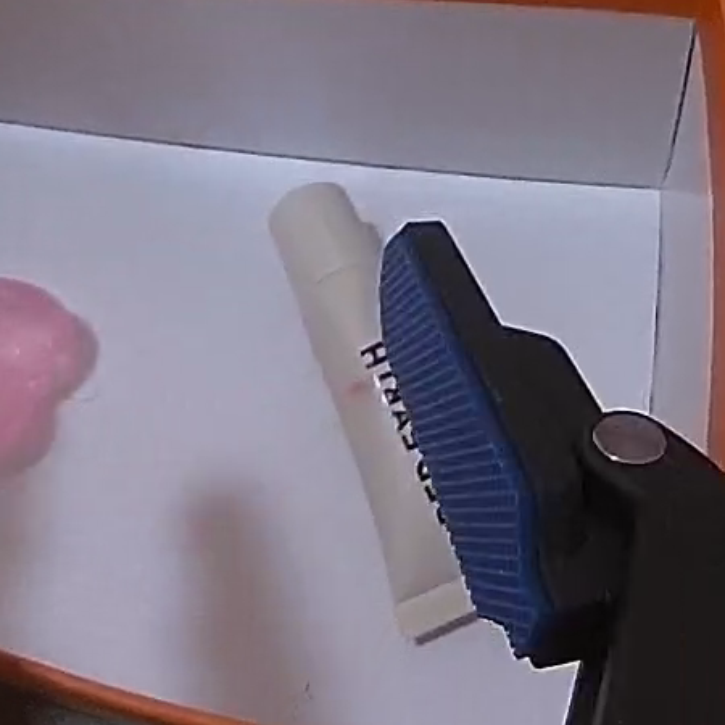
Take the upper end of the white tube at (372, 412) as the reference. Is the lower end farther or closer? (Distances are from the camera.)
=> Closer
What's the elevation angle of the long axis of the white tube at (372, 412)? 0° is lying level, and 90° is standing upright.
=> 6 deg
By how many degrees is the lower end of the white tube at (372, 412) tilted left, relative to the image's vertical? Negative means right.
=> -17
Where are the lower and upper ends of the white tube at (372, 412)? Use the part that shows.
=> (437, 635) and (302, 186)
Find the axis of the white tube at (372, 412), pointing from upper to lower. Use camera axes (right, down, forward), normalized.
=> [0.28, 0.89, -0.36]
